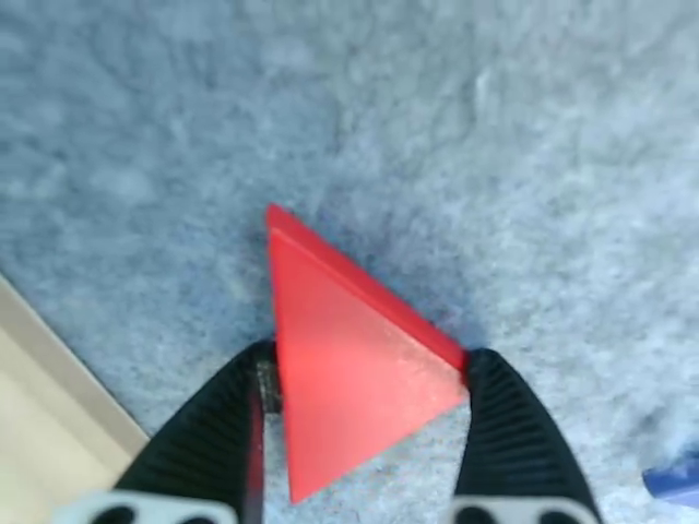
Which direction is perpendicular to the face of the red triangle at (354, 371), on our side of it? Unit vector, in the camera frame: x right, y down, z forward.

(0.01, 0.55, -0.84)

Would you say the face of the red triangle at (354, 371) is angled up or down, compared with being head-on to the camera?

down

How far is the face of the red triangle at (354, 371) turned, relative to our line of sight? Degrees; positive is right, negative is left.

2

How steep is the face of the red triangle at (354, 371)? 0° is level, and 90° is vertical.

2°

